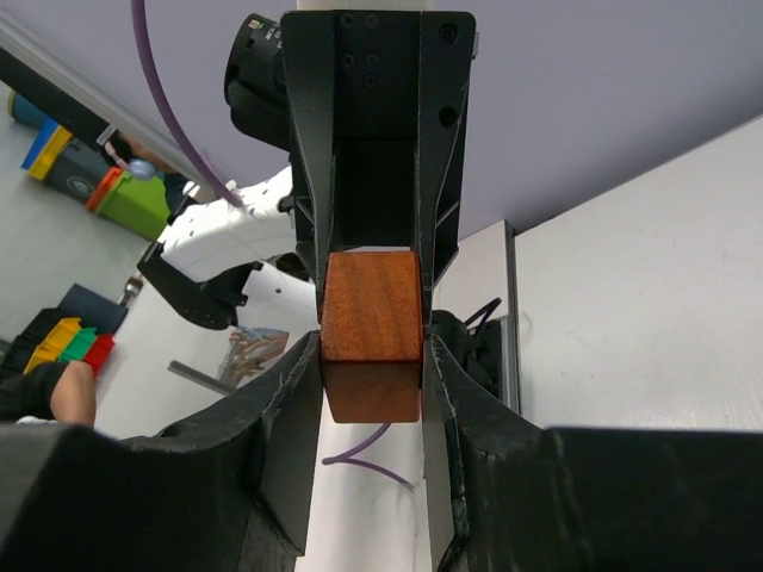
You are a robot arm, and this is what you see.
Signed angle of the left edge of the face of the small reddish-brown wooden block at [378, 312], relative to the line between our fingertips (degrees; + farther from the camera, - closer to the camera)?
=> -2
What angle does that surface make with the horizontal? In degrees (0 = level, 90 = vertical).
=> 46°
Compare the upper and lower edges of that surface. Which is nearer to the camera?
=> the lower edge
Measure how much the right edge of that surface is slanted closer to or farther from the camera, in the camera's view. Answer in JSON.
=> {"direction": "none", "degrees": 0}
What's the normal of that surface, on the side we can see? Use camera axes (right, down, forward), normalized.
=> [0.01, -0.58, -0.81]
